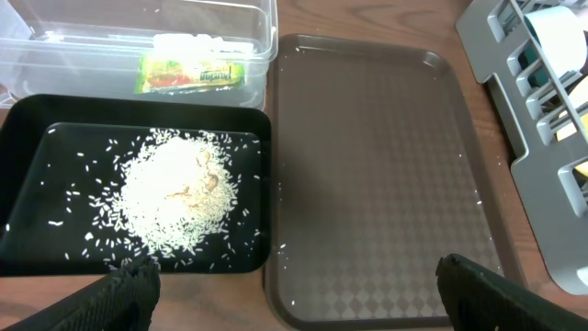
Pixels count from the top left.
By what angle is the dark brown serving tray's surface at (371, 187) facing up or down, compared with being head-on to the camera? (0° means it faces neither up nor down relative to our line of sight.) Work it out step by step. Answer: Normal (right, down, forward): x=0.15, y=-0.44, z=-0.88
Result: 24° up.
